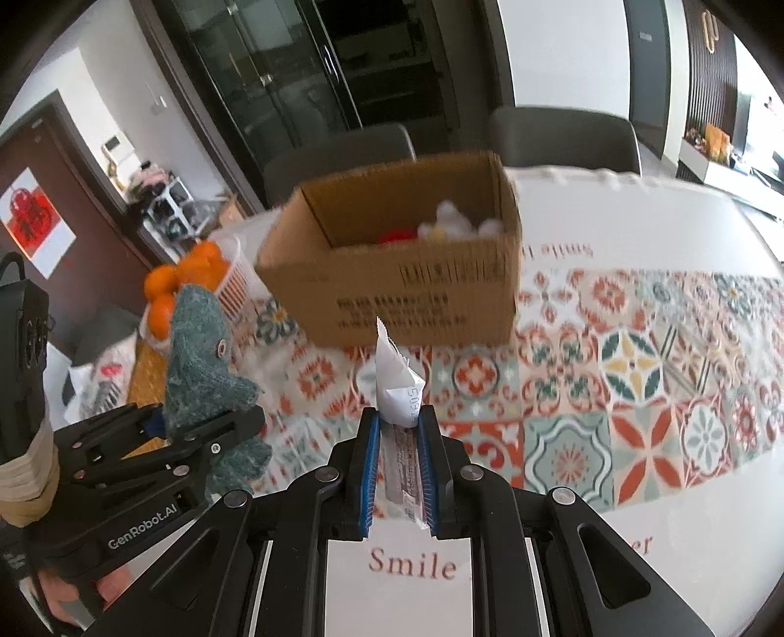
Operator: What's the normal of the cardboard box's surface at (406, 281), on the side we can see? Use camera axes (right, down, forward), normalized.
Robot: (-0.13, 0.82, -0.56)
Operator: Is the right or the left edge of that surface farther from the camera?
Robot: the left edge
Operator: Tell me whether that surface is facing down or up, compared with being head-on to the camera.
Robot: down
